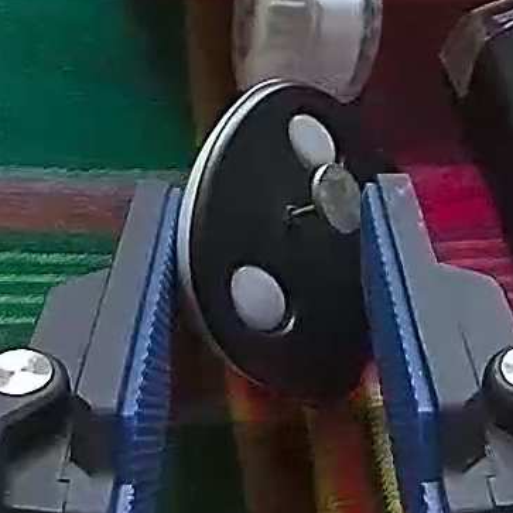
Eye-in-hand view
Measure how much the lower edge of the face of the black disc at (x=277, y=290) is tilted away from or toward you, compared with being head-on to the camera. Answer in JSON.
{"direction": "away", "degrees": 5}
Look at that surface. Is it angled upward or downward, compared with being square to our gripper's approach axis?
up
